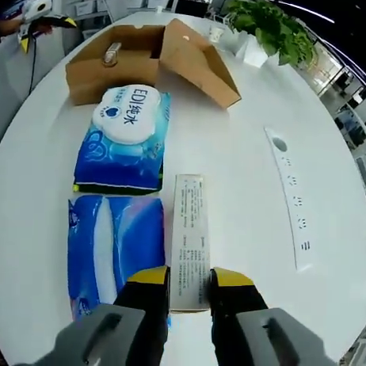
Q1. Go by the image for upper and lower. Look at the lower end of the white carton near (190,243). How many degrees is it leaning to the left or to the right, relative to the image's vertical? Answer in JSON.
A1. {"direction": "none", "degrees": 0}

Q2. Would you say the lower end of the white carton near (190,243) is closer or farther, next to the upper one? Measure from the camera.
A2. Closer.

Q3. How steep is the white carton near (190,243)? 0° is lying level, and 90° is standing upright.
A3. 22 degrees.

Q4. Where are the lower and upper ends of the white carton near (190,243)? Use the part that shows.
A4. (189,311) and (190,174)

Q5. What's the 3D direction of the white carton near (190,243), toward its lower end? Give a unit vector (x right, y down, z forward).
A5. [-0.04, 0.67, -0.74]

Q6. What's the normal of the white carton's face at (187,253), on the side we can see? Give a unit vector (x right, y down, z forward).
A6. [0.09, -0.75, -0.66]

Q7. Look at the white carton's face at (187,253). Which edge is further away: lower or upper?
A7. The upper edge.

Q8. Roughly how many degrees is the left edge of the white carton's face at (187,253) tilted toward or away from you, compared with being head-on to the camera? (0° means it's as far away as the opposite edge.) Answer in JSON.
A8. {"direction": "toward", "degrees": 6}

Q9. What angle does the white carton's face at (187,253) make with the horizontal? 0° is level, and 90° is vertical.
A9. 25 degrees.

